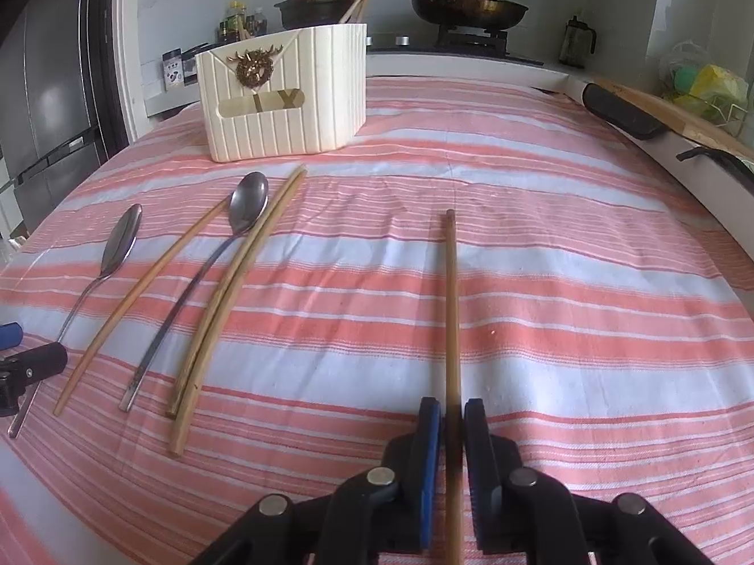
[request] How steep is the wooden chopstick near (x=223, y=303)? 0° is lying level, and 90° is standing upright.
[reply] 0°
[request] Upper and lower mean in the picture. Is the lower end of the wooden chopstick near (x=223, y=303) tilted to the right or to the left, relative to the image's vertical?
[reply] left
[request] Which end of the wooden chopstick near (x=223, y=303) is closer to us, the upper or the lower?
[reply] lower
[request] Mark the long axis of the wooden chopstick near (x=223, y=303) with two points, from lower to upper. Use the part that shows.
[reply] (x=170, y=453) and (x=303, y=165)
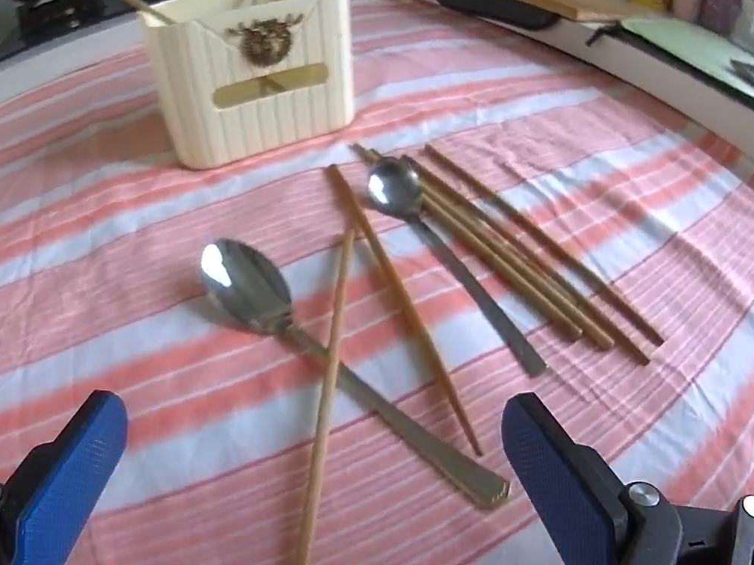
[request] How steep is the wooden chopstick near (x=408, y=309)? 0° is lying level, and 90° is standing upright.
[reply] 0°
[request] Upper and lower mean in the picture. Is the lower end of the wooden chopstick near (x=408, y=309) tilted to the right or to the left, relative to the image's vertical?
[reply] right
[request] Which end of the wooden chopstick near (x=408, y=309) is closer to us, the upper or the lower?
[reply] lower
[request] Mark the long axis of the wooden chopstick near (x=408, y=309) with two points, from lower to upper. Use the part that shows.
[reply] (x=480, y=454) and (x=330, y=164)
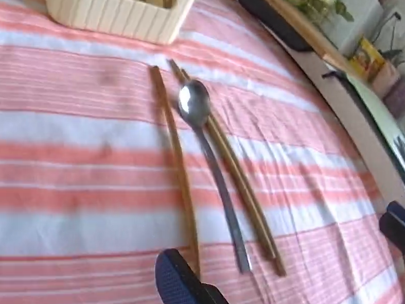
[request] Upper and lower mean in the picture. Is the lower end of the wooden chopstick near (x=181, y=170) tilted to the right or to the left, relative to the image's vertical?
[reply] right
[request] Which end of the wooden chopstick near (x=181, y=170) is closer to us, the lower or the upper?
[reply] lower
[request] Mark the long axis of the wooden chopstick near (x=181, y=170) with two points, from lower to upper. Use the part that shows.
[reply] (x=197, y=277) and (x=154, y=65)
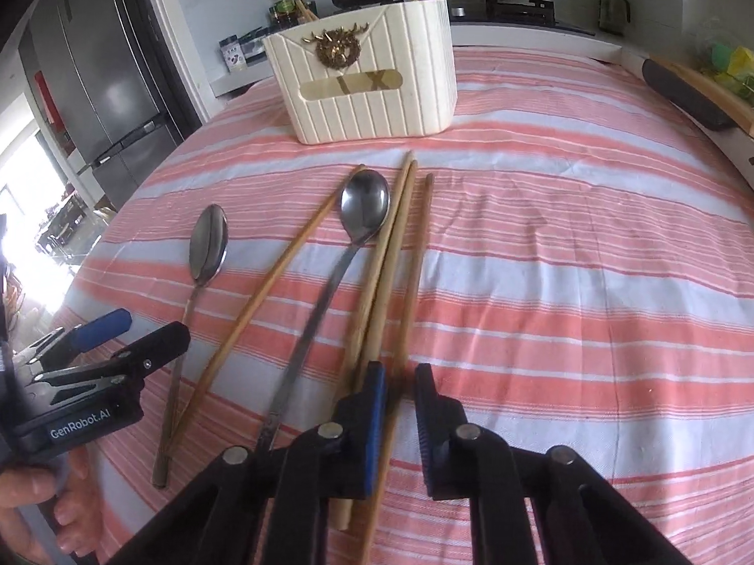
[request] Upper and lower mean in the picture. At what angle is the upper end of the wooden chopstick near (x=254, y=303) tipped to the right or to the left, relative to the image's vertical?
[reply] 34° right
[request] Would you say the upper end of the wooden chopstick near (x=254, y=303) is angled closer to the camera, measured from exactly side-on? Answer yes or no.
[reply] no
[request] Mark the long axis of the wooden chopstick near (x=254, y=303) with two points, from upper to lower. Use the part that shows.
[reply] (x=363, y=164) and (x=168, y=454)
